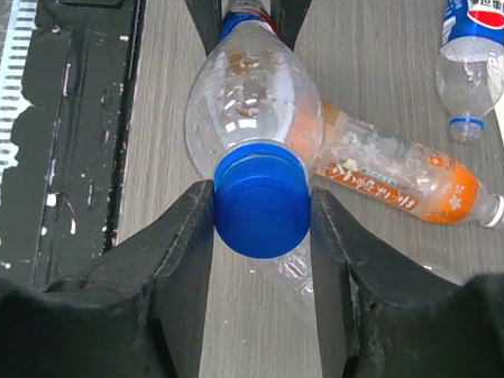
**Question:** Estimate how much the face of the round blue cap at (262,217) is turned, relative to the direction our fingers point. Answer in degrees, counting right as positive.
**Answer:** 3

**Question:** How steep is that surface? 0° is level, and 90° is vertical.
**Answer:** 30°.

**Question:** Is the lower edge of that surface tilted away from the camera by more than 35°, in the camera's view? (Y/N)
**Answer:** N

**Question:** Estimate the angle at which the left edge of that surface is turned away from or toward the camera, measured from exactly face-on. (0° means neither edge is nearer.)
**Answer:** Toward the camera by 2°.

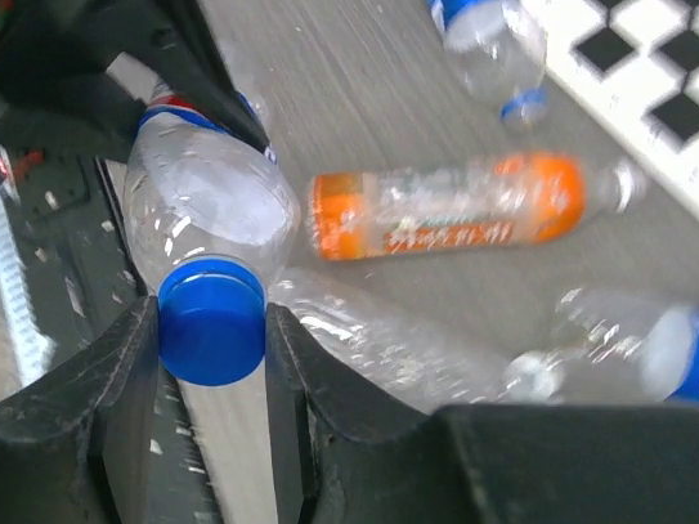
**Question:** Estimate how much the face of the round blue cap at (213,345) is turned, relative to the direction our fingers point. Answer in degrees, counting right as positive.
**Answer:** 4

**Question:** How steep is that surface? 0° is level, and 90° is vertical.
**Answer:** 50°.

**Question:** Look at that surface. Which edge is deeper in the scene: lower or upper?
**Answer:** The lower edge.

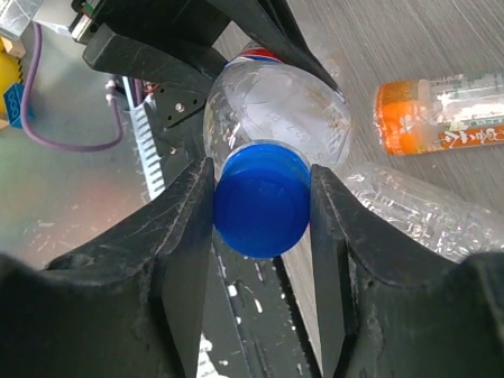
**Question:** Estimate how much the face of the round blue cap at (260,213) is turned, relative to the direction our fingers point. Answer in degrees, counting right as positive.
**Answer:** -5

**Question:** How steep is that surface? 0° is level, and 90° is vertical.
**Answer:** 34°.

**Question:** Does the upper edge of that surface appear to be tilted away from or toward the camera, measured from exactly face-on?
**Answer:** Toward the camera.

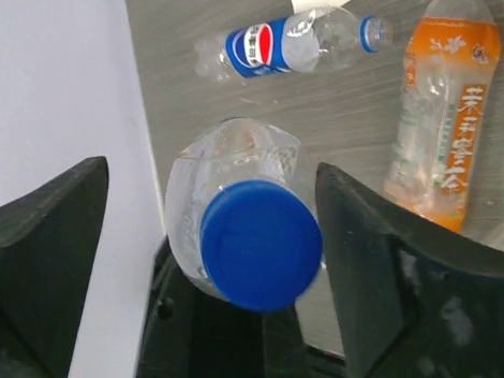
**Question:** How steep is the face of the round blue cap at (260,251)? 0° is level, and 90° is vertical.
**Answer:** 49°.

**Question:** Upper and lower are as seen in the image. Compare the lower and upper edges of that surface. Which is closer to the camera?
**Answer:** The upper edge.

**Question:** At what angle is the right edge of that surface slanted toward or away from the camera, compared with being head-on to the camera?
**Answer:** Away from the camera by 3°.

